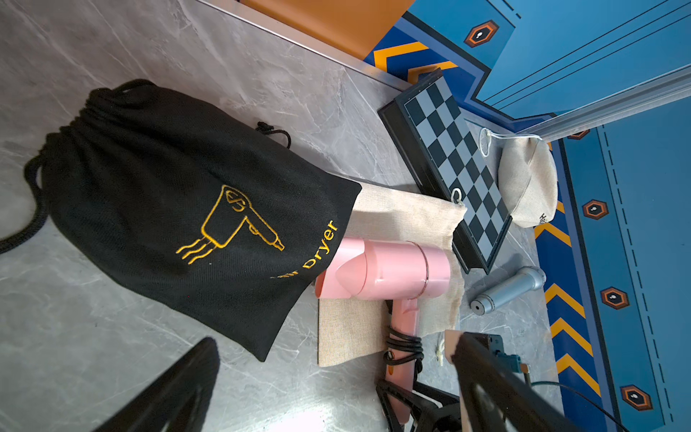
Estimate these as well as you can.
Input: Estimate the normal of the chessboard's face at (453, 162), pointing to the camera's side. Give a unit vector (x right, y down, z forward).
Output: (0.55, -0.15, -0.82)
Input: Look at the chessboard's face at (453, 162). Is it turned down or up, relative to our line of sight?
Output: Up.
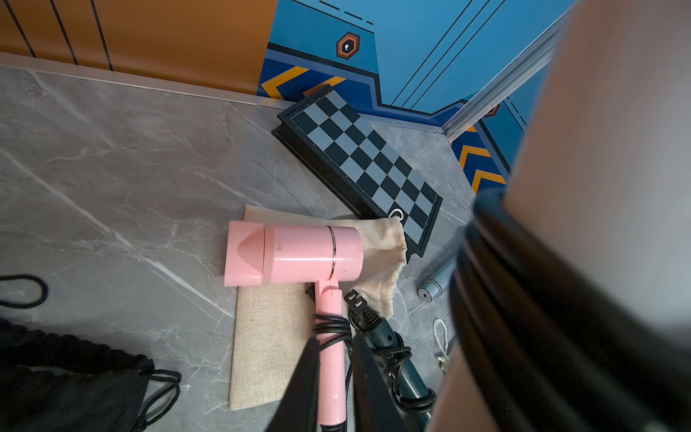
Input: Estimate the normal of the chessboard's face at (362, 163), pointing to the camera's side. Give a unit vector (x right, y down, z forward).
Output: (0.48, -0.42, -0.77)
